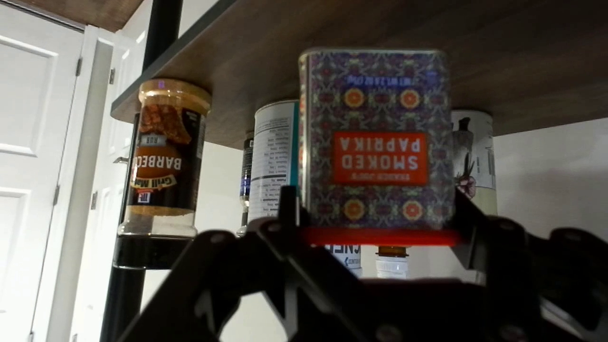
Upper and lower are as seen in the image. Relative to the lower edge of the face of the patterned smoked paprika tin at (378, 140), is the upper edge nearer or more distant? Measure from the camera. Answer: more distant
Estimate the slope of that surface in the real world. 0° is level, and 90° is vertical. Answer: 83 degrees
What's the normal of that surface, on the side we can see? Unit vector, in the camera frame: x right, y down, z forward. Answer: [0.01, -0.10, -1.00]
